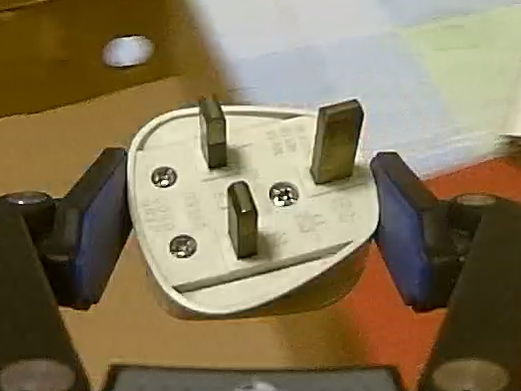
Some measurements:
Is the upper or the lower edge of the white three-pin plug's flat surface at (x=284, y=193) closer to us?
lower
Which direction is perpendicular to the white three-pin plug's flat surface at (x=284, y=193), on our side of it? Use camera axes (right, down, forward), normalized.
[-0.02, -0.47, -0.88]
